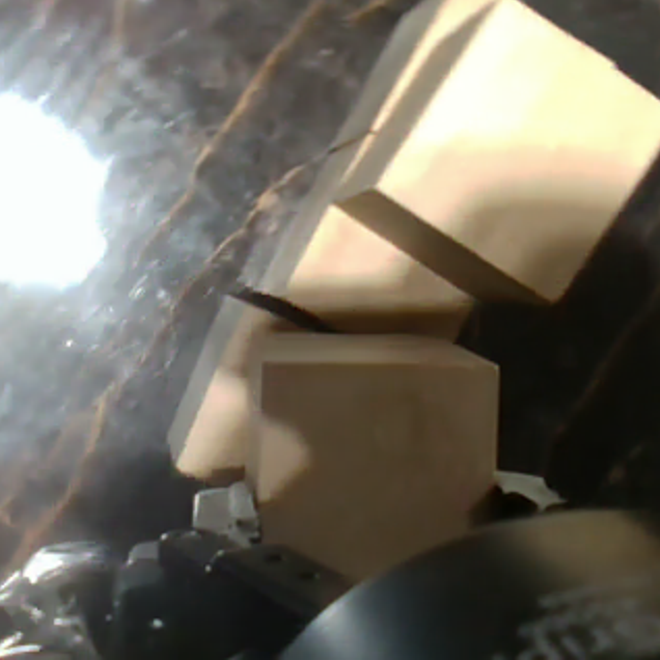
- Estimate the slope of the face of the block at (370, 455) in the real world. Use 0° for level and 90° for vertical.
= 8 deg
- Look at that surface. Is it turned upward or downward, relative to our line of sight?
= Downward
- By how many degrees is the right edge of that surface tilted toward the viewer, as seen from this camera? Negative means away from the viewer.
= -8
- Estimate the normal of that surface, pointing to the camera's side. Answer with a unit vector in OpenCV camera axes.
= [0.09, 0.07, -0.99]
